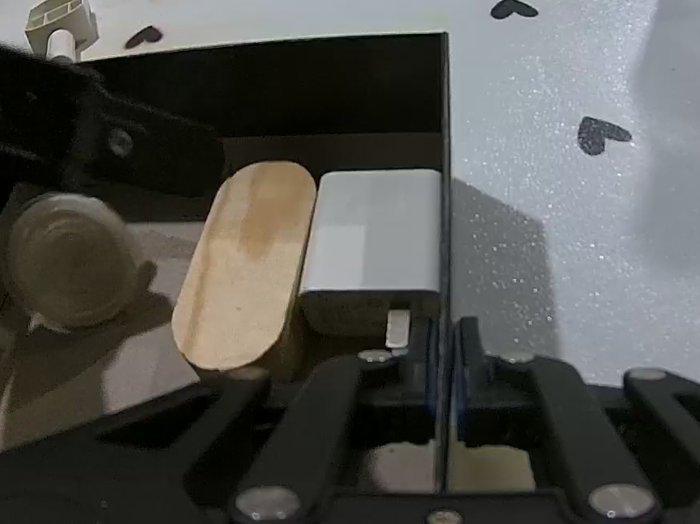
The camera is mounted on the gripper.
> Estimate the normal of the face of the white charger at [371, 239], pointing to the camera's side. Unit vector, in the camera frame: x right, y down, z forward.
(-0.18, -0.58, -0.80)
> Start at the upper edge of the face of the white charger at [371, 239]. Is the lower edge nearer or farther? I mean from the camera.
nearer
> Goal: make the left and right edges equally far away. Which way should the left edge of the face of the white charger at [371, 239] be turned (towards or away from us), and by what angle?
turn it 11 degrees towards us
